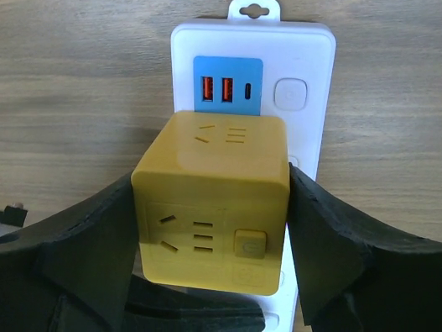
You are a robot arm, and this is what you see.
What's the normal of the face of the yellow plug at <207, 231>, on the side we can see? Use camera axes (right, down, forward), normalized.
[-0.14, 0.46, -0.88]
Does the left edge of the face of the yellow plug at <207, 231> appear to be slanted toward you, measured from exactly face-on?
no
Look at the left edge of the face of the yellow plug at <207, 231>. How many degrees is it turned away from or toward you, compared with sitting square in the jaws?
away by 7 degrees
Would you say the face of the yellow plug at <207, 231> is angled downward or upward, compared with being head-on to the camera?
down
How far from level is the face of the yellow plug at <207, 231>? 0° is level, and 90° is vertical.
4 degrees
